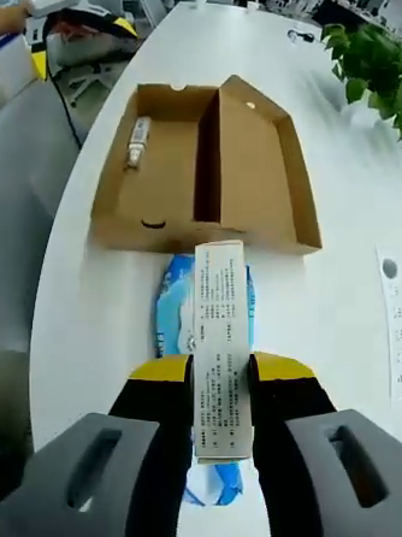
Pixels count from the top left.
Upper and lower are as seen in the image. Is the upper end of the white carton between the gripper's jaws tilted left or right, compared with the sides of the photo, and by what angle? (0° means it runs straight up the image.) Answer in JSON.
{"direction": "left", "degrees": 1}
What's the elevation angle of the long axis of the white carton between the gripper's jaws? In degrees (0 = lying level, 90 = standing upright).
9°
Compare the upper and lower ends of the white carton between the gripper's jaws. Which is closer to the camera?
the lower end
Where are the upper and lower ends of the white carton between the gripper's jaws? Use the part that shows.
column 221, row 241 and column 224, row 462
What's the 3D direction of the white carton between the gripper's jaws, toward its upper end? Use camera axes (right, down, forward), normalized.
x=0.03, y=-0.89, z=0.46
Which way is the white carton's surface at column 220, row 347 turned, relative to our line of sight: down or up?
up
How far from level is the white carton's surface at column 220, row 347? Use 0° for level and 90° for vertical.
14°
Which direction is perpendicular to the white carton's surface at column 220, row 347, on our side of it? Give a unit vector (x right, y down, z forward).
x=-0.11, y=-0.46, z=-0.88
